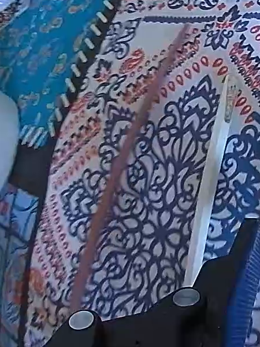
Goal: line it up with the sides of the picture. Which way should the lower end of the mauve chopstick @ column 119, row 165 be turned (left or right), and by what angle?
turn it 22 degrees right
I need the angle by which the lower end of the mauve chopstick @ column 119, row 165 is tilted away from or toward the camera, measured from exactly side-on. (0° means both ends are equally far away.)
4 degrees away
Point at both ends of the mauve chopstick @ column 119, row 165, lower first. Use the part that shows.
column 72, row 313 and column 188, row 25
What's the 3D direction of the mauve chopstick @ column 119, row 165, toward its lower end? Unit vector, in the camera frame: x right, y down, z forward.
(-0.40, 0.92, 0.07)
